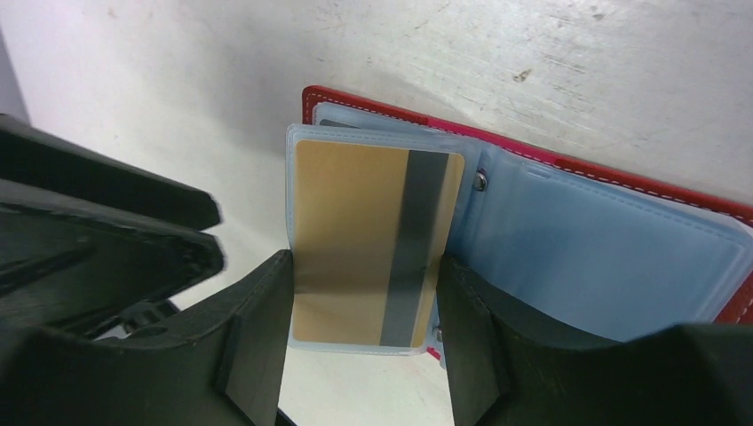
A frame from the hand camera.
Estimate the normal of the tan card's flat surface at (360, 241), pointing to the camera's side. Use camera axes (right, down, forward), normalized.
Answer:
[0.03, 0.44, -0.90]
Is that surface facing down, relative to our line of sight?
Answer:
yes
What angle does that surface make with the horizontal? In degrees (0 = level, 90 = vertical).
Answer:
37 degrees
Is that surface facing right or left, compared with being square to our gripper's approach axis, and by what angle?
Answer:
right by 1 degree
